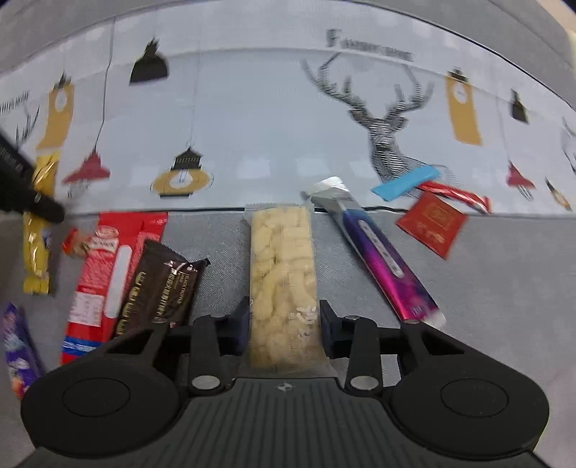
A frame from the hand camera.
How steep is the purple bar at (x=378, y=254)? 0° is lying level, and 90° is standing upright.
3°
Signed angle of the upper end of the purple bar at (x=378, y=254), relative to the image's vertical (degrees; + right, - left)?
-36
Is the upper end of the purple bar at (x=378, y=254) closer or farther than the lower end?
farther
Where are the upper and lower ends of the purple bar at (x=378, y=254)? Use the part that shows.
(x=320, y=179) and (x=430, y=332)
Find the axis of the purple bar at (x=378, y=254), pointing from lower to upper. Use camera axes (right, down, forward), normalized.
x=-0.43, y=-0.73, z=0.53
